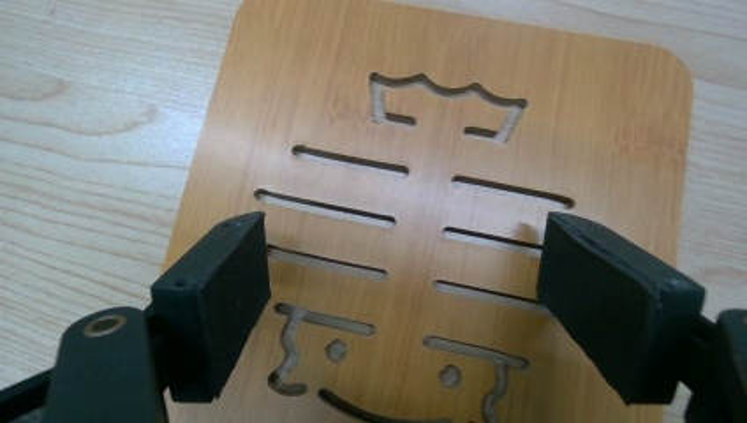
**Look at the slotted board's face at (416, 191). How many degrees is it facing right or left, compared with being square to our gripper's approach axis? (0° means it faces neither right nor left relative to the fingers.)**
Left by 4 deg.

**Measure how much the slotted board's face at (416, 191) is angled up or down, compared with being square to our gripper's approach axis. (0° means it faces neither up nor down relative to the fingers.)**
Up by 27 deg.

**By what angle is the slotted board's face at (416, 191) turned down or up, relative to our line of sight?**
Up by 12 deg.

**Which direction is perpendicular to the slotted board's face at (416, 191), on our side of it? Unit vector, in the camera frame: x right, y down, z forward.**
(-0.05, -0.16, -0.99)

